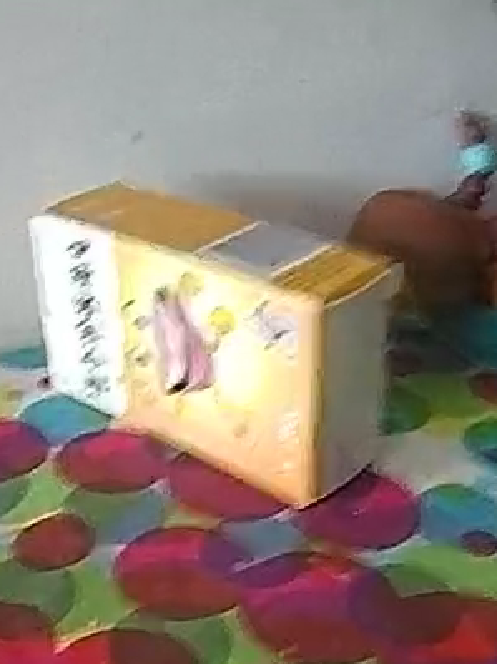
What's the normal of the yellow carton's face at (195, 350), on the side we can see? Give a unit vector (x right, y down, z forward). (-0.61, 0.36, -0.70)
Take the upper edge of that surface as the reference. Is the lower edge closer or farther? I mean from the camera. Farther.
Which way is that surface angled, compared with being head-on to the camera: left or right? Left.
